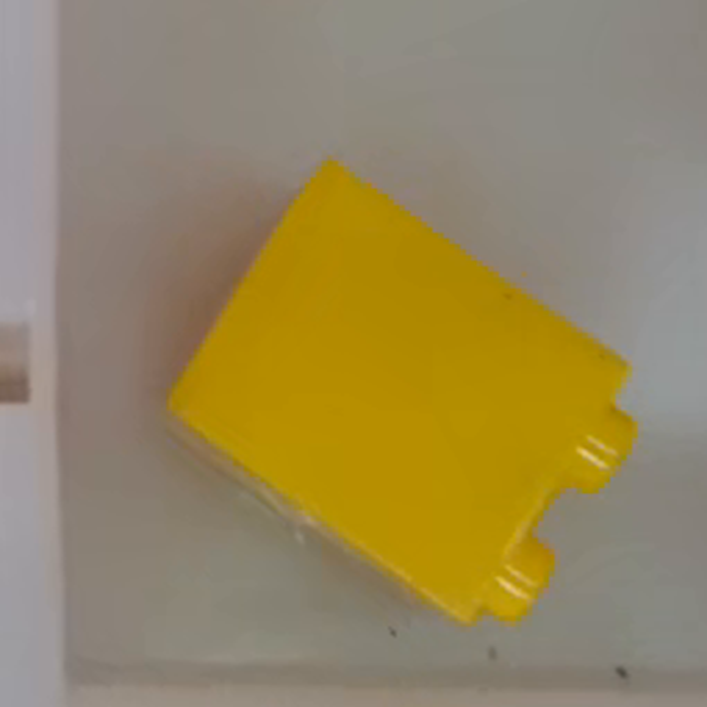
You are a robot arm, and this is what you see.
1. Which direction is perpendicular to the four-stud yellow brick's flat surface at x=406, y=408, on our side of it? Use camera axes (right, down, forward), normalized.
(0.16, -0.07, -0.98)
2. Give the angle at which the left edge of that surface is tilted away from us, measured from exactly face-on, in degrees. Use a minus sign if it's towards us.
-11
